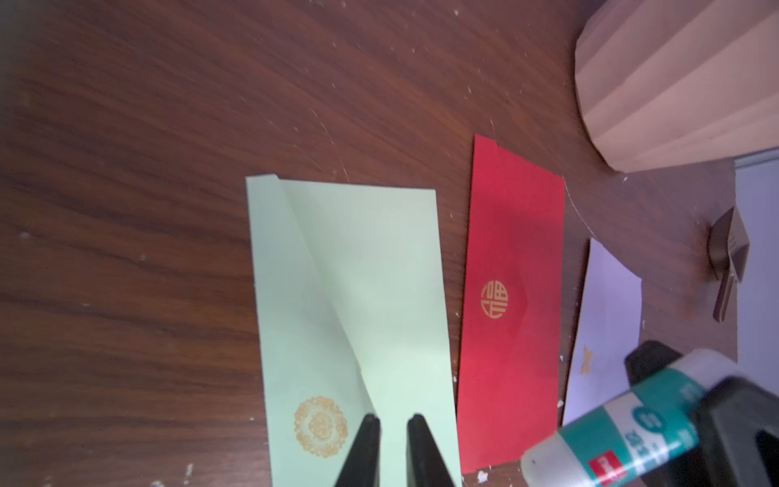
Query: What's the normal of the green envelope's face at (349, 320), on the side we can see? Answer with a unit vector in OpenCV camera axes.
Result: x=0.47, y=-0.10, z=-0.88
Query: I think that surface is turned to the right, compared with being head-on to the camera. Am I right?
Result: yes
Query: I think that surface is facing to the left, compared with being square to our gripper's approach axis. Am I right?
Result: no
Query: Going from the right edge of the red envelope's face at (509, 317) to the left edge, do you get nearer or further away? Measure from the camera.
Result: nearer
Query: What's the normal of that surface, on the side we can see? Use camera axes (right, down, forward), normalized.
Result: x=0.47, y=-0.09, z=-0.88
